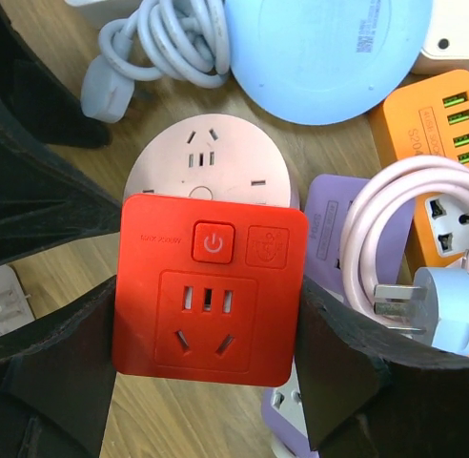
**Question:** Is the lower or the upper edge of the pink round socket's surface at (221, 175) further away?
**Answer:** the upper edge

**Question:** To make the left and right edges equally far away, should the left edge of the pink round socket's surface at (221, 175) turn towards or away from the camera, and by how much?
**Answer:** turn it towards the camera by 18°

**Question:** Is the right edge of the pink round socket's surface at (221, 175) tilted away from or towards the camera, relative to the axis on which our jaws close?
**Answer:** towards the camera

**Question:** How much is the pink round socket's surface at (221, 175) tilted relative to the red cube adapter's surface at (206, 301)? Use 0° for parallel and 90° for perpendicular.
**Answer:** 22°

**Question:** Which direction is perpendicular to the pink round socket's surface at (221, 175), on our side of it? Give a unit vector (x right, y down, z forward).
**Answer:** x=-0.26, y=-0.21, z=-0.94

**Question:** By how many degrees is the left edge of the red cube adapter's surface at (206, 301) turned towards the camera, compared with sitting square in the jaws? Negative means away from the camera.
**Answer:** 0

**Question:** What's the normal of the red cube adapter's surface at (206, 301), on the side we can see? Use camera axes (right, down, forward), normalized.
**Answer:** x=0.03, y=0.03, z=-1.00

